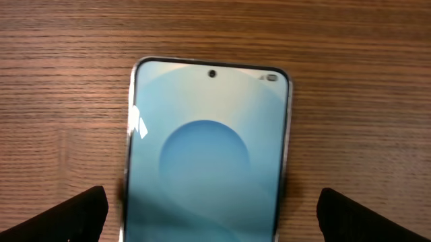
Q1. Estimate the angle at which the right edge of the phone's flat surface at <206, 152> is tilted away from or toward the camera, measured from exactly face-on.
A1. 2° toward the camera

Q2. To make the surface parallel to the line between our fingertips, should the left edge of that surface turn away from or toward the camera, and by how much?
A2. 0°

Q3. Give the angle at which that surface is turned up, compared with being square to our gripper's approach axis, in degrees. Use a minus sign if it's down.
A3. 24

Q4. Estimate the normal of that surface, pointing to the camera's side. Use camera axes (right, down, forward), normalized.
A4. [0.00, 0.03, -1.00]

